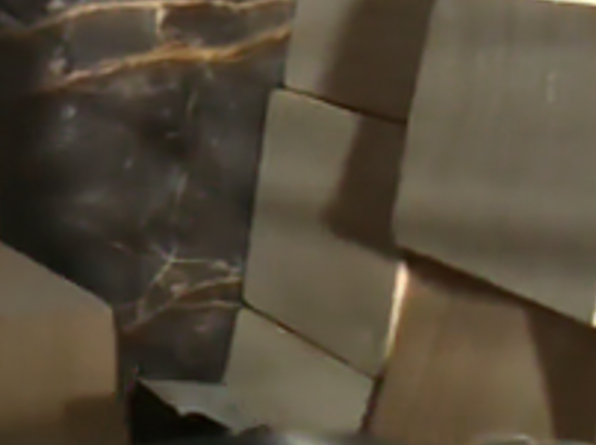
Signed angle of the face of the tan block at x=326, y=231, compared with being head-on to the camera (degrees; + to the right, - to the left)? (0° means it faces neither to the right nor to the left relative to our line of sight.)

-56

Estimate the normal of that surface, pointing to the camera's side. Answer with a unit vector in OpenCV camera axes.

[-0.83, -0.03, -0.55]

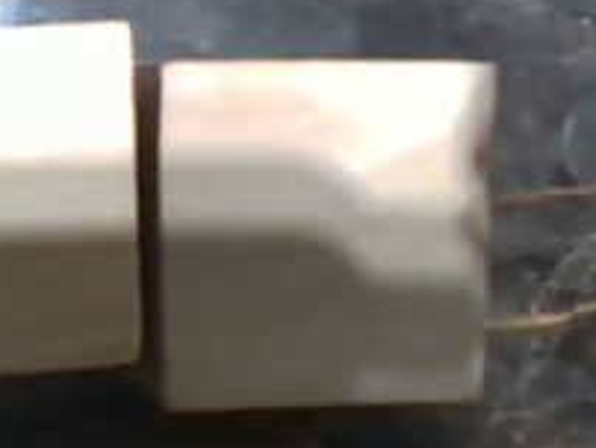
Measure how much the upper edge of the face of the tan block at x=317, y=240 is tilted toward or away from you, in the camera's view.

6 degrees toward

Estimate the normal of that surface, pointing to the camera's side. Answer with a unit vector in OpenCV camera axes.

[0.33, 0.08, -0.94]

